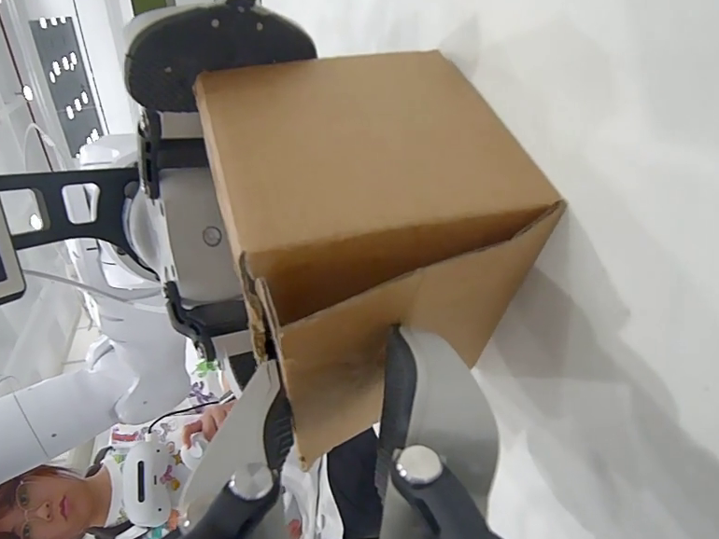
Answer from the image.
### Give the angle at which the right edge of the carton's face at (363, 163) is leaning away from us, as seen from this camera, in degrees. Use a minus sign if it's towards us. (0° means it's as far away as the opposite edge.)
4

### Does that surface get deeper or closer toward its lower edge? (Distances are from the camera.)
Closer.

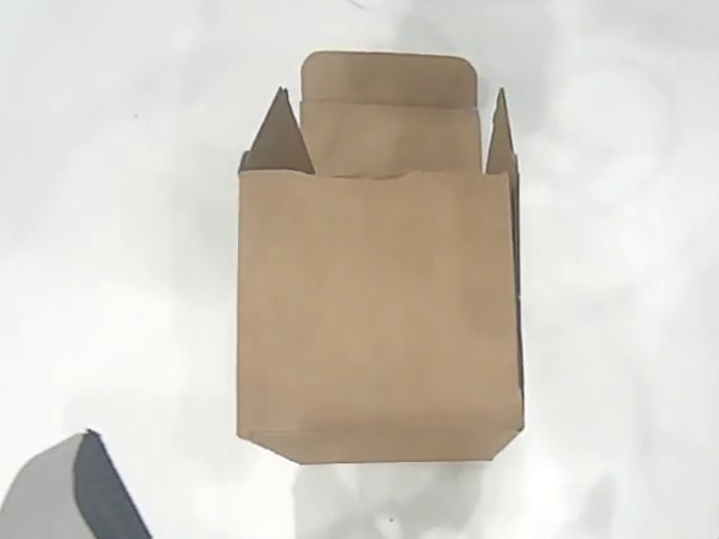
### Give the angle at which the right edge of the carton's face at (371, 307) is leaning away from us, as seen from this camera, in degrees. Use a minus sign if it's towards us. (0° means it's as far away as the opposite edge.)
-4

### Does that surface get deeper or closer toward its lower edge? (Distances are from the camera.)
Closer.

